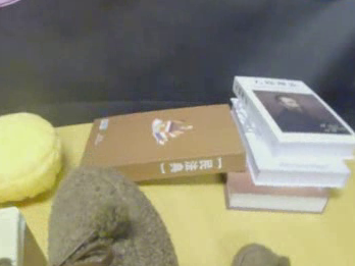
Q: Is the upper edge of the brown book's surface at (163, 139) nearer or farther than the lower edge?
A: farther
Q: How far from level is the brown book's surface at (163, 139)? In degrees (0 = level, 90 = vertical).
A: 6 degrees
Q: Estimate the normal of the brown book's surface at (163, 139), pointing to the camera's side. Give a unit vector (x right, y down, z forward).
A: x=-0.09, y=-0.84, z=-0.54
